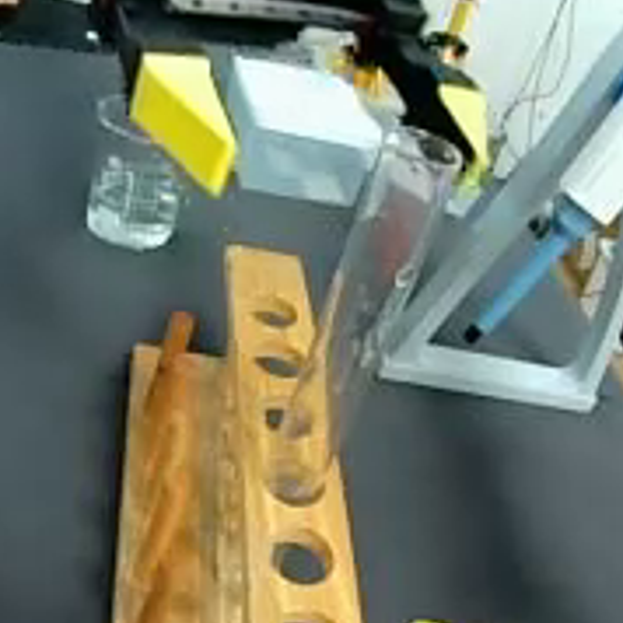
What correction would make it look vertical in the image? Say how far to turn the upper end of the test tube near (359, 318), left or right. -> Turn it 22 degrees left.
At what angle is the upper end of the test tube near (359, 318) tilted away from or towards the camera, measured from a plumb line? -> 1 degree away from the camera.
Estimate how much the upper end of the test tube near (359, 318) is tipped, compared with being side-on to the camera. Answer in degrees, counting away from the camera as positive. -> -35
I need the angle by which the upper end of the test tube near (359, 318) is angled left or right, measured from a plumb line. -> 2 degrees left.
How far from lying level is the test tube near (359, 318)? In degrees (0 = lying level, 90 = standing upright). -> 88 degrees.
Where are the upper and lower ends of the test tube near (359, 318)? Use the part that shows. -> (429, 135) and (281, 499)
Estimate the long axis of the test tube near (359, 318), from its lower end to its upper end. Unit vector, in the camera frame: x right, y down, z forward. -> x=0.29, y=-0.79, z=-0.54
